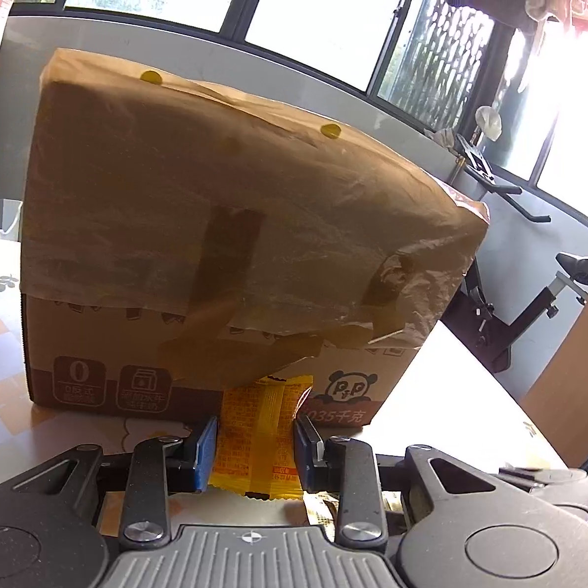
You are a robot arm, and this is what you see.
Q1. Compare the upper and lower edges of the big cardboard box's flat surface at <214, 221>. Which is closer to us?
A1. upper

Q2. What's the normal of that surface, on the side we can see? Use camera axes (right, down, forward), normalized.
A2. (0.29, 0.52, -0.81)

